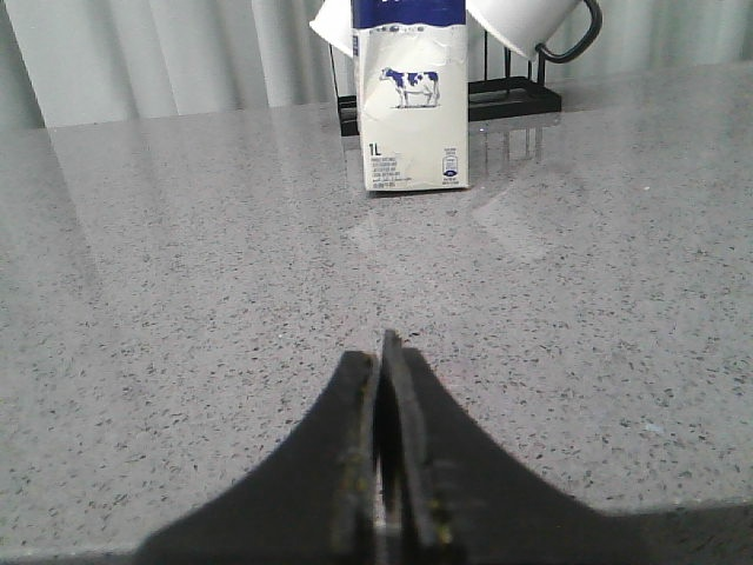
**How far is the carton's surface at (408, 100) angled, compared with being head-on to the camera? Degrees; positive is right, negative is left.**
0

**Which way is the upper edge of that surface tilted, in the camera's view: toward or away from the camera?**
Toward the camera

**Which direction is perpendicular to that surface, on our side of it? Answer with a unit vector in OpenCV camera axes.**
[-0.04, 0.50, -0.87]

